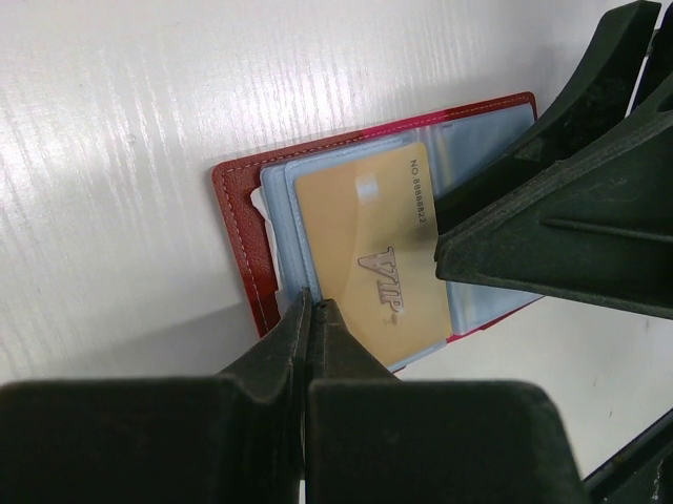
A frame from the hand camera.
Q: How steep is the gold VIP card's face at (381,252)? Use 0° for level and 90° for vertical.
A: 4°.
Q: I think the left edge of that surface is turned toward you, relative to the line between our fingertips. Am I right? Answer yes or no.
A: Yes.
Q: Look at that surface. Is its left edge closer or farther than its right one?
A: Closer.
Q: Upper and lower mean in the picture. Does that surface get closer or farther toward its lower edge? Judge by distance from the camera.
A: Farther.
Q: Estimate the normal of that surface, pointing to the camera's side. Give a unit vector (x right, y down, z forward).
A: x=0.40, y=0.16, z=-0.90
